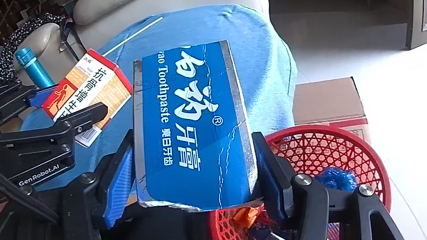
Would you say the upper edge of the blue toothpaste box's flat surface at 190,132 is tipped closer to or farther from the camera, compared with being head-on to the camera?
farther from the camera
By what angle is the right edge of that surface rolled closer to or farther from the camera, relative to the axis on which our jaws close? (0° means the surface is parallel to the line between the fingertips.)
closer to the camera by 4°
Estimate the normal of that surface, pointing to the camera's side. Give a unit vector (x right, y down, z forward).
[0.02, -0.39, -0.92]
